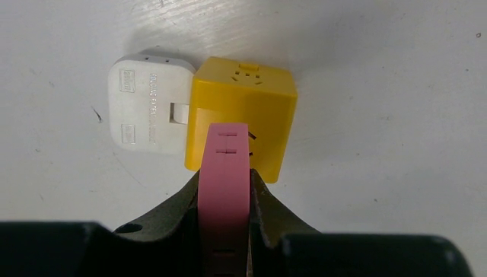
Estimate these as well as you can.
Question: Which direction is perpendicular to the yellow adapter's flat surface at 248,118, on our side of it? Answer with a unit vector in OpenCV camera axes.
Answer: [0.02, 0.28, -0.96]

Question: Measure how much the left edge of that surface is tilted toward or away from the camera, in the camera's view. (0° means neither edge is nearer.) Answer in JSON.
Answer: {"direction": "toward", "degrees": 2}

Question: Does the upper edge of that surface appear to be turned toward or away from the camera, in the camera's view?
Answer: Toward.

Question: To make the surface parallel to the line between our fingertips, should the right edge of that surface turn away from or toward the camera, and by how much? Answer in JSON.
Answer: {"turn": "toward", "degrees": 1}

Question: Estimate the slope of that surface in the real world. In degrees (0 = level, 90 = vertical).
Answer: 11°.

